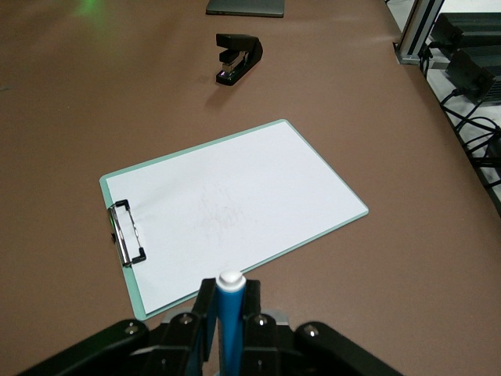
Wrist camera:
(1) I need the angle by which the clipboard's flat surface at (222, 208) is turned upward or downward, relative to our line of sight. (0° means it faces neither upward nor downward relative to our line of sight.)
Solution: 37 deg up
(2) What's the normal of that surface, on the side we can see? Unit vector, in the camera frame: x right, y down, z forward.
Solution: (0.03, -0.65, -0.76)
